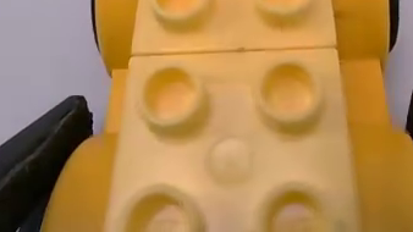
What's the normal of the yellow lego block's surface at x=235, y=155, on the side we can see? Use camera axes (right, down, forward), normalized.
[-0.12, -0.27, -0.95]
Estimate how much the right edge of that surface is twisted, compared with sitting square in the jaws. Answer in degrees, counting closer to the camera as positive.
2
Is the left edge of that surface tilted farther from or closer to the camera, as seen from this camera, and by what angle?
4 degrees farther
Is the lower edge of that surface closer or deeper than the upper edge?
closer
